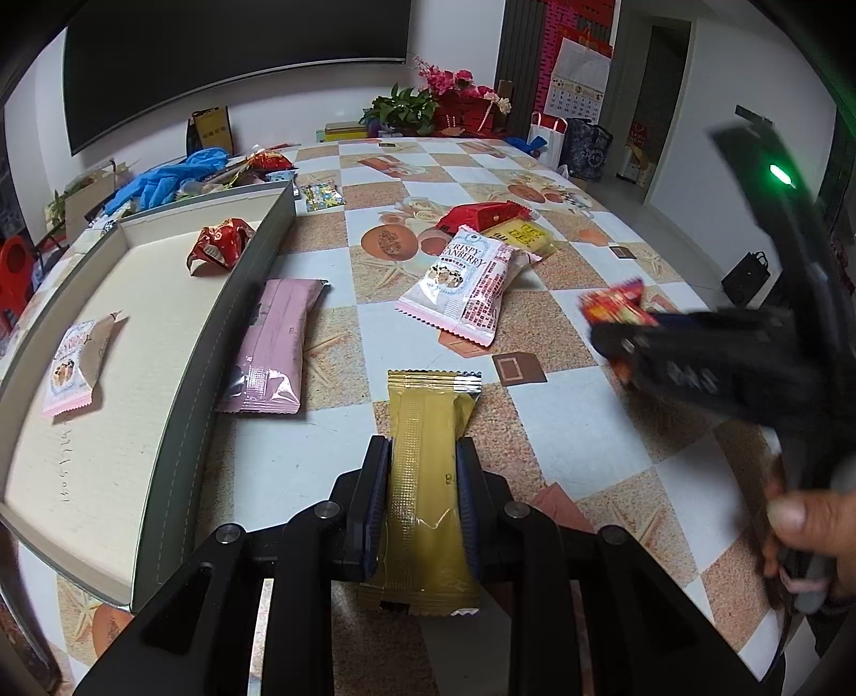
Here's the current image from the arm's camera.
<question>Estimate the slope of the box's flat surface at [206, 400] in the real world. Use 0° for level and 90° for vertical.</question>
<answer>87 degrees</answer>
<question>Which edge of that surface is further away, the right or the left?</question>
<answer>right</answer>
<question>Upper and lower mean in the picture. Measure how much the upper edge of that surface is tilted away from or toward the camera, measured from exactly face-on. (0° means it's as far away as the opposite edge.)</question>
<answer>toward by 4 degrees</answer>
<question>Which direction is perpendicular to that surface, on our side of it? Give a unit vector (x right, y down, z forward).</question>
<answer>[0.99, 0.03, 0.16]</answer>
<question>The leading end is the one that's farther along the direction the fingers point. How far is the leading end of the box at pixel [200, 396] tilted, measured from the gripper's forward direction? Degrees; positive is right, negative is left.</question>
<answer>-5</answer>
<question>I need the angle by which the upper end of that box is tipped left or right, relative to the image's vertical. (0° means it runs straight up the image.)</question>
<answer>right by 17 degrees</answer>
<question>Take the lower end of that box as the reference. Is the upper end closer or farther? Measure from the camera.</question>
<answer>farther</answer>
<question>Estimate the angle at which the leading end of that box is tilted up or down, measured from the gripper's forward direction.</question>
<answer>up by 37 degrees</answer>
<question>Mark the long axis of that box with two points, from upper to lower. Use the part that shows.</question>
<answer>[299, 189] and [165, 620]</answer>
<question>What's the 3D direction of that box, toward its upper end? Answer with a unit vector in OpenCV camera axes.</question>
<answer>[-0.08, -0.75, 0.65]</answer>
